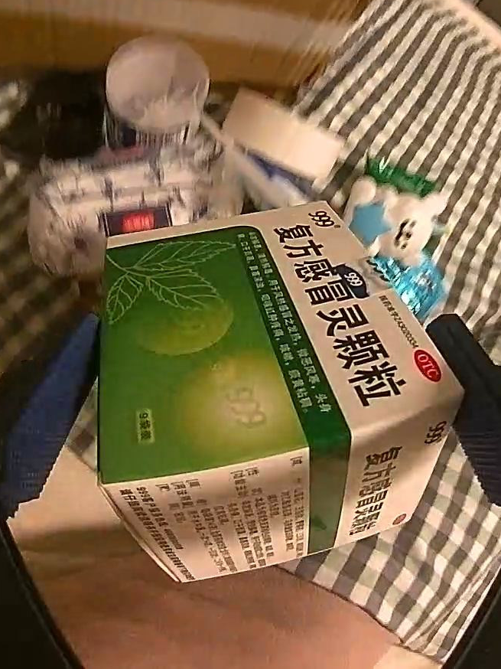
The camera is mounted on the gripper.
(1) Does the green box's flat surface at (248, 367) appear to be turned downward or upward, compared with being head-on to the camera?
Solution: up
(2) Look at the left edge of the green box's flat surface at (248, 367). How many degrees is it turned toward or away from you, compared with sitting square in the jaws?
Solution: 3 degrees away
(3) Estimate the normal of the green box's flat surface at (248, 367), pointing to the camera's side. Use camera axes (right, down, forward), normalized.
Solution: x=-0.08, y=-0.67, z=-0.74
